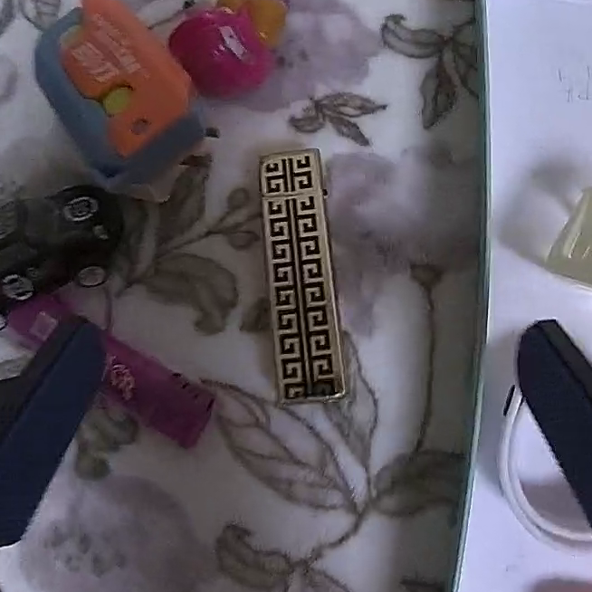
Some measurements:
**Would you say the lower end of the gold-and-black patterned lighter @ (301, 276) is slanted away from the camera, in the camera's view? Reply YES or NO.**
NO

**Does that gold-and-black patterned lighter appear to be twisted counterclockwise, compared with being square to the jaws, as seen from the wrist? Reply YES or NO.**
YES

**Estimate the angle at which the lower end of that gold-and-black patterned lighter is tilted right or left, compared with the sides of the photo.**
right by 6 degrees

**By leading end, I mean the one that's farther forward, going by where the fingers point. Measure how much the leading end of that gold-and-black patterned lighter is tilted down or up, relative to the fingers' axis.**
up by 50 degrees

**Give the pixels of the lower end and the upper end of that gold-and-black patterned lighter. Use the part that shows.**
(315, 401) and (288, 151)

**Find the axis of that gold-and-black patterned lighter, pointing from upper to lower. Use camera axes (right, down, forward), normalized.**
(0.10, 0.97, -0.21)

